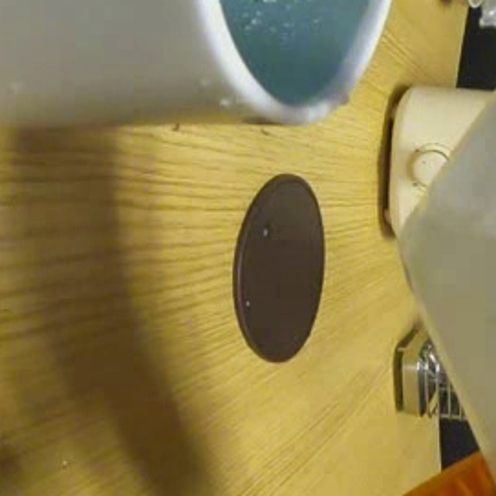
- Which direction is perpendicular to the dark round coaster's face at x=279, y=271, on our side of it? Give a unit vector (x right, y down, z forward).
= x=0.85, y=0.08, z=-0.53
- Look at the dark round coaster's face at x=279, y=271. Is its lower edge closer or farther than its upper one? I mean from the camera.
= Farther.
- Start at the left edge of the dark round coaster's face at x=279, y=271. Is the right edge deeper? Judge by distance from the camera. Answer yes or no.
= Yes.
